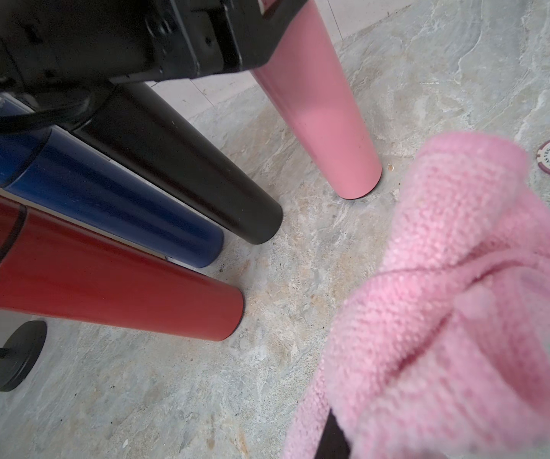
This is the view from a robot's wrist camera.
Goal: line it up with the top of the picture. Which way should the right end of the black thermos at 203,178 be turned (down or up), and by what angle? turn it 37° up
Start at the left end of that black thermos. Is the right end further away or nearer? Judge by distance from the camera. further away
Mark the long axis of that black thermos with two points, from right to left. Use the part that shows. 275,233 and 99,99
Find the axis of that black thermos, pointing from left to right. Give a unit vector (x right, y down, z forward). x=0.61, y=0.47, z=0.64
